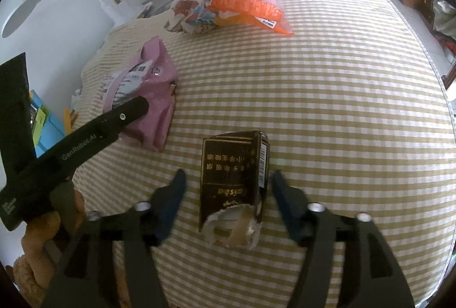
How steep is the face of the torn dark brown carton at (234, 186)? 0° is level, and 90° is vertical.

10°

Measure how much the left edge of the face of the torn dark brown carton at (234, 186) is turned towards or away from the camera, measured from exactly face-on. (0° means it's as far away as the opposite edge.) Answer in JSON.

{"direction": "away", "degrees": 12}

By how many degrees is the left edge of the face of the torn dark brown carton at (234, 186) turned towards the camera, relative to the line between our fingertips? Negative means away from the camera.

-14

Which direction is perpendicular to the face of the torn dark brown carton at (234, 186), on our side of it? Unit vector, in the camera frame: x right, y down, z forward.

x=-0.24, y=-0.17, z=-0.96

